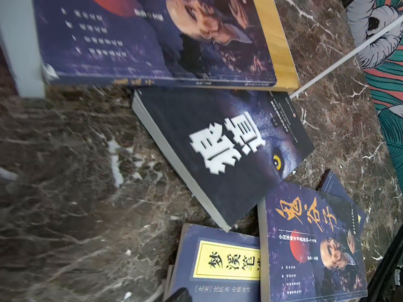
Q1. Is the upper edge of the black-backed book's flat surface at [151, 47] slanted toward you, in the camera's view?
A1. No

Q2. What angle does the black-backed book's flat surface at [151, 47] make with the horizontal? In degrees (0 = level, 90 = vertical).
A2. 3 degrees

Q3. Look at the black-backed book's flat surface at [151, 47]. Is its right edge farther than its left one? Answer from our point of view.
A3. Yes

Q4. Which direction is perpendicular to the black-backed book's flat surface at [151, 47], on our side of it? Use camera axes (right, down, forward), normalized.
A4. [0.40, -0.27, -0.88]

